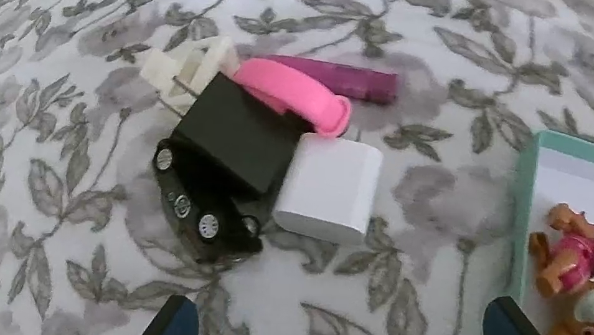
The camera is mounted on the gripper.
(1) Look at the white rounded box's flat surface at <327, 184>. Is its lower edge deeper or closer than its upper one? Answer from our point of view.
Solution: Closer.
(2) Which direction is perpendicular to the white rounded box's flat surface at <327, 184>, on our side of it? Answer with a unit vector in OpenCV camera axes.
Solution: (-0.11, -0.47, -0.88)
